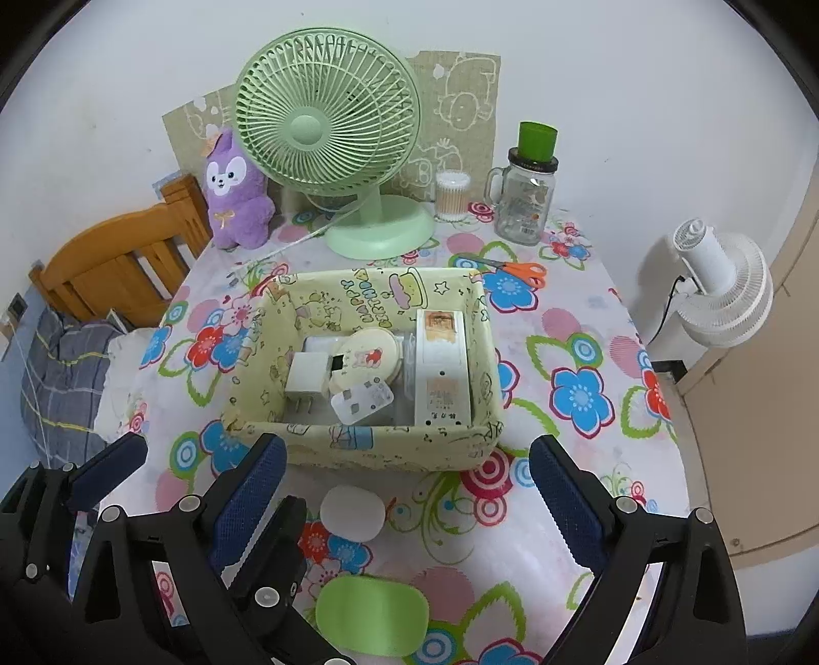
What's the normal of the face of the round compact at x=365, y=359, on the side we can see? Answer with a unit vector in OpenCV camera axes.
(-0.38, -0.55, -0.74)

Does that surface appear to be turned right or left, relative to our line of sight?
Left

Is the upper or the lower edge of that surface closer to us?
Lower

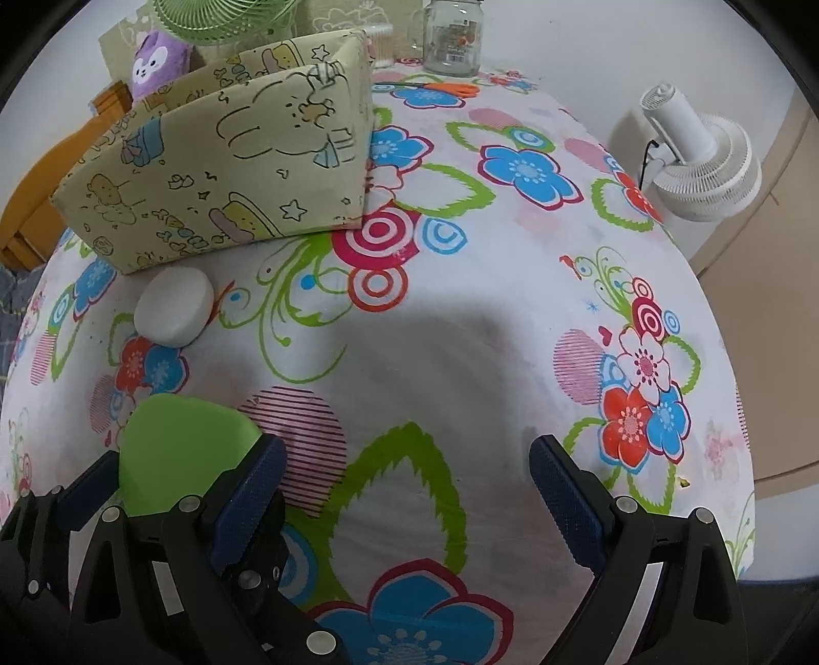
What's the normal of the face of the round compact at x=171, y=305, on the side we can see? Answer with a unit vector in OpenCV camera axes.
(0.03, -0.44, -0.90)

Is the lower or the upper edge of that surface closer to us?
Lower

